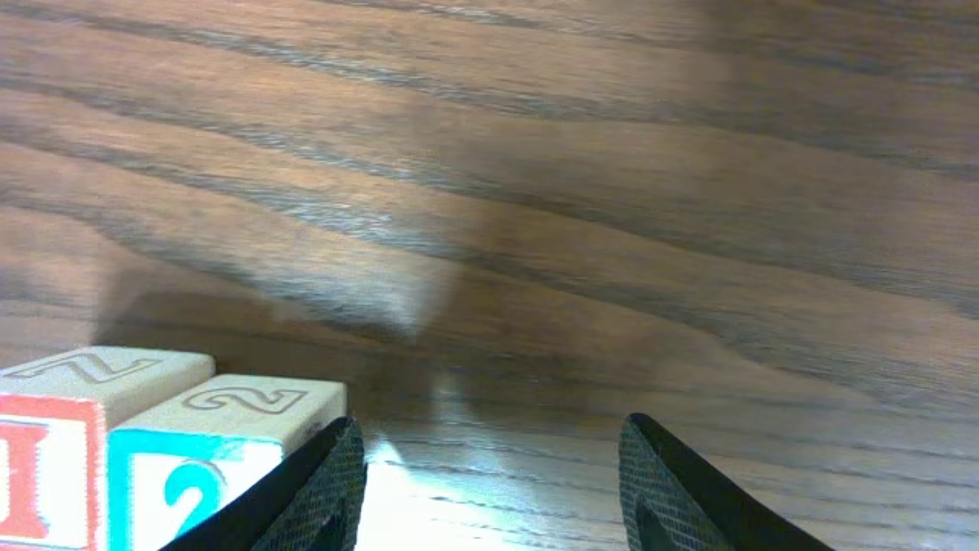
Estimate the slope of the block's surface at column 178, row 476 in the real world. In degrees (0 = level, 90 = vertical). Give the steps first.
Normal (right, down, forward): x=-0.01, y=0.06, z=-1.00
Up: x=-0.05, y=0.08, z=-1.00
Result: 3 degrees
